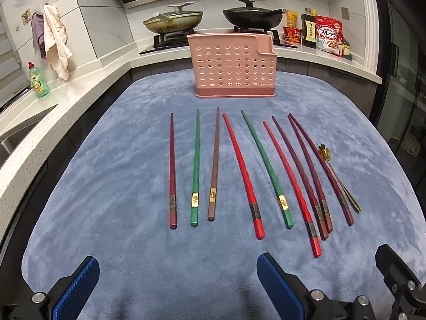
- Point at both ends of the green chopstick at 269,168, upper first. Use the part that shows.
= 241,110 and 290,228
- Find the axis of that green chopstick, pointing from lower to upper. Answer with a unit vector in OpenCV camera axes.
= [-0.10, -0.65, 0.75]
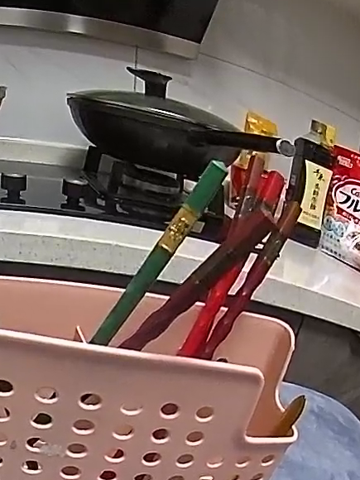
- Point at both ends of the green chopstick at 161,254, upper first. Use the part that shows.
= 222,163 and 95,346
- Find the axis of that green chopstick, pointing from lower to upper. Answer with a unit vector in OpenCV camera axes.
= [0.58, -0.79, -0.20]
